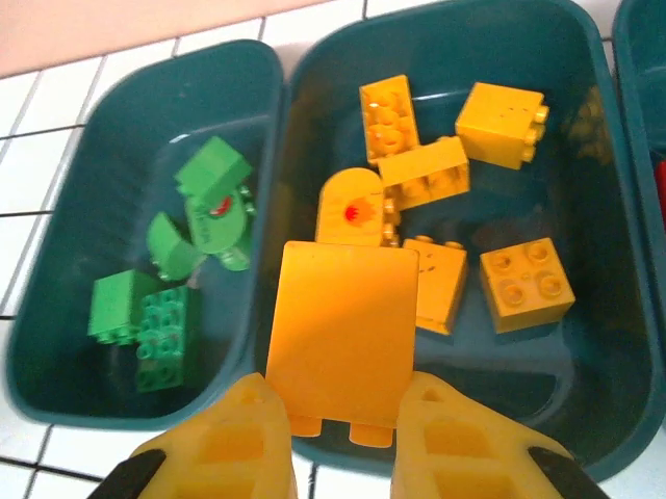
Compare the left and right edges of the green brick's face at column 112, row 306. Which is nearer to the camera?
the right edge
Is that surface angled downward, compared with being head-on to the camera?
nope
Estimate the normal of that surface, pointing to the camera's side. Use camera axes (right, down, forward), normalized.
[-0.32, -0.36, -0.88]
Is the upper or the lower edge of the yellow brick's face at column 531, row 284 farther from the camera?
the upper edge
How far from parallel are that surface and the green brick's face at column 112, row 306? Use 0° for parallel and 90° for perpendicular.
3°
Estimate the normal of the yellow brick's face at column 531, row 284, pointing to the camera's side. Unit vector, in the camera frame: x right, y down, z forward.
[-0.33, -0.32, -0.89]
